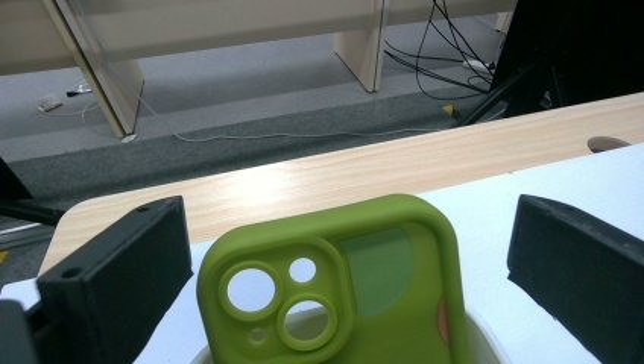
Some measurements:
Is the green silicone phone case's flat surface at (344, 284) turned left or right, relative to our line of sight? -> Right
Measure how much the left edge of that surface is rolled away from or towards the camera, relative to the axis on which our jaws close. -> 8 degrees towards the camera
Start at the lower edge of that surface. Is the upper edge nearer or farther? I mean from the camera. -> Nearer
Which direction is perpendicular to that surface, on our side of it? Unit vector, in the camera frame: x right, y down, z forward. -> (0.14, 0.13, -0.98)
